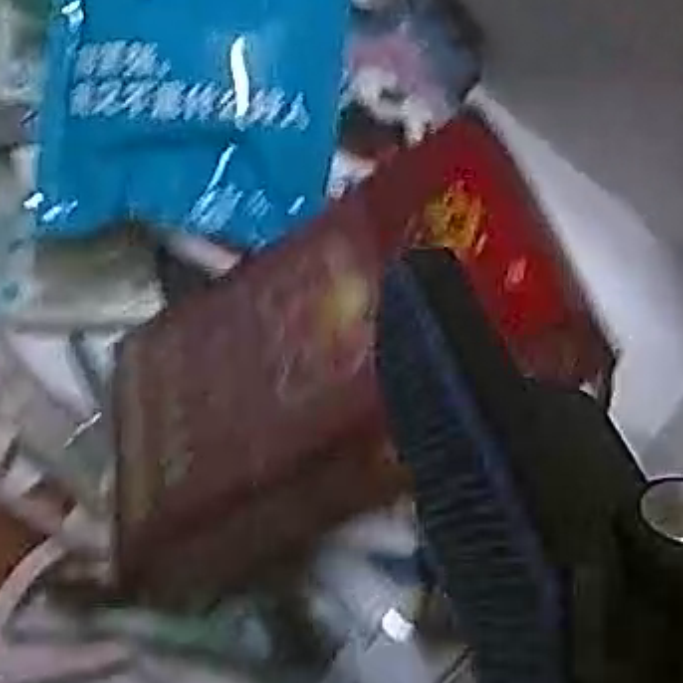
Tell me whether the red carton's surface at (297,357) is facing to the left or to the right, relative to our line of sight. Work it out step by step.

Normal (right, down, forward): (-0.54, -0.51, -0.67)
Result: To the left.

